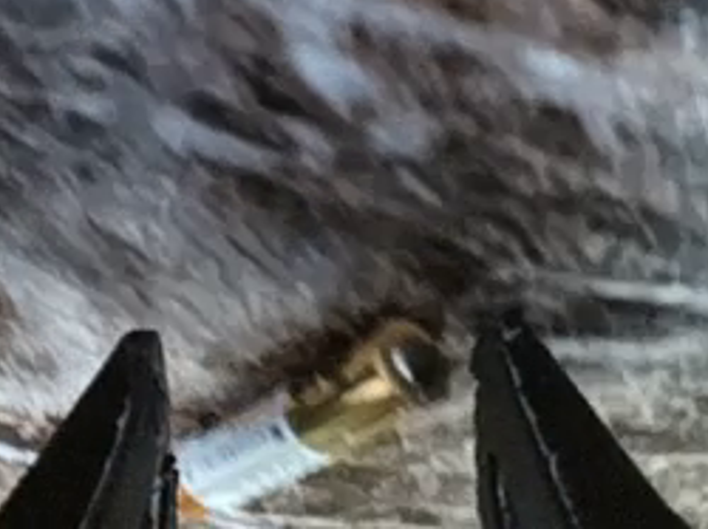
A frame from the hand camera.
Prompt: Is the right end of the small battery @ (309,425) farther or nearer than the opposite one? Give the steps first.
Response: Ends: right (437,345); left (176,498)
Axis, left to right (right, down, forward): [0.75, -0.54, -0.39]
Result: Nearer.

